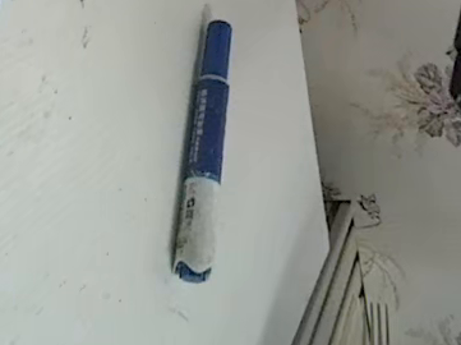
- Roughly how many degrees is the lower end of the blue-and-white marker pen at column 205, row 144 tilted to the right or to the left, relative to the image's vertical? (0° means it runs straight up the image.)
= 7 degrees left
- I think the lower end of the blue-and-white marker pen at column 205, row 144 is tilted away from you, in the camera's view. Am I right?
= nope
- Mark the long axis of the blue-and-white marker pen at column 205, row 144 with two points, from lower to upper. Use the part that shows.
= column 188, row 281 and column 220, row 20
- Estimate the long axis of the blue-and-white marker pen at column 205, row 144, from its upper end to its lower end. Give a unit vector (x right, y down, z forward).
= [-0.11, 0.94, -0.33]
